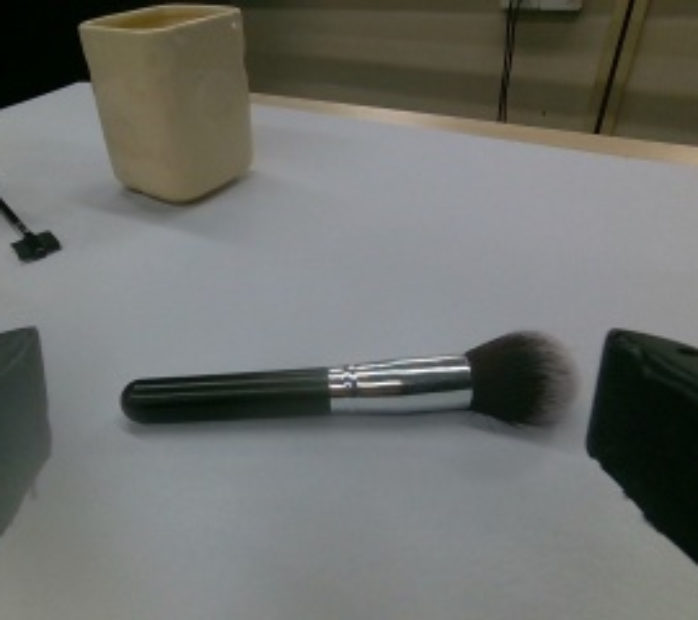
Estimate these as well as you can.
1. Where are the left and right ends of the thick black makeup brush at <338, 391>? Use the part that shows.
<122, 404> and <574, 376>
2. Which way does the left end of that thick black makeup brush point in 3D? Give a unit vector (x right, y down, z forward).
x=-1.00, y=0.07, z=-0.04
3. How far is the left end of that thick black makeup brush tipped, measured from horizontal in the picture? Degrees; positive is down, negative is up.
3
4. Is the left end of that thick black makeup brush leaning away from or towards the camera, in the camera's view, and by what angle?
1° towards the camera.
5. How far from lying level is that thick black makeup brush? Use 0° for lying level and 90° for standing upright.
2°.
